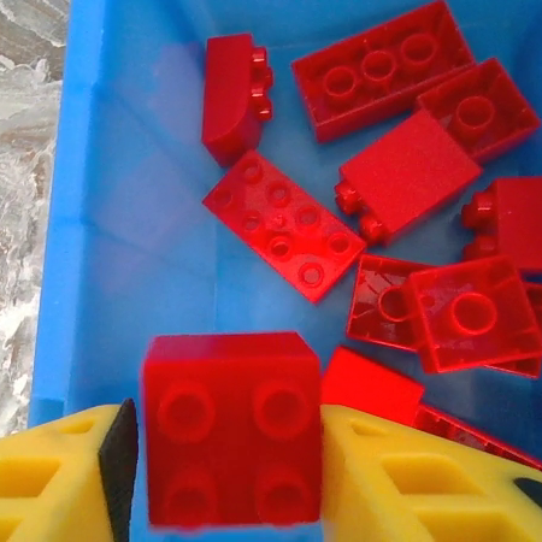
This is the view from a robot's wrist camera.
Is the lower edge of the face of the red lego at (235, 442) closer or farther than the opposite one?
farther

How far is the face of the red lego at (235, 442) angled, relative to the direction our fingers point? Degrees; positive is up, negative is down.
23

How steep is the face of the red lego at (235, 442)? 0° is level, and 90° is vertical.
18 degrees

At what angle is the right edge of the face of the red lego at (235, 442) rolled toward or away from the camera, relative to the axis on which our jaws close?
3 degrees toward

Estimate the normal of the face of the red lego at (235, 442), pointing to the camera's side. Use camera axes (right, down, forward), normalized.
x=0.06, y=0.08, z=-0.99

